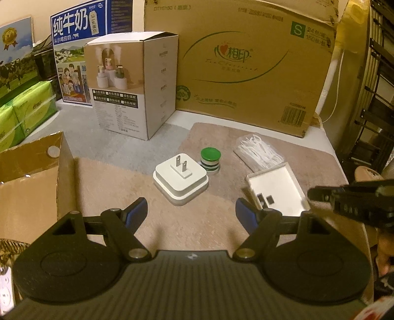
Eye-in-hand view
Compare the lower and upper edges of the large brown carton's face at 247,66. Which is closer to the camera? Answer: Upper.
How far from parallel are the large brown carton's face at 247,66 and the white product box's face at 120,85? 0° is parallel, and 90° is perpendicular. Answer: 3°.
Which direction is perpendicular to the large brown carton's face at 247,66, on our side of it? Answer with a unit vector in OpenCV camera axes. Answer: x=-0.24, y=0.65, z=-0.72
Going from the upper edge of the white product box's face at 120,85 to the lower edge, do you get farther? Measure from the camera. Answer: Yes.
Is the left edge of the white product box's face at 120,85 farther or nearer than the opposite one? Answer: Farther.
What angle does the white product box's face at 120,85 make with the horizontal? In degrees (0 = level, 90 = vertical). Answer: 89°.
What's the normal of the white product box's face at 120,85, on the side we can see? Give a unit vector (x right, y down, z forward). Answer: x=-0.28, y=0.63, z=-0.72
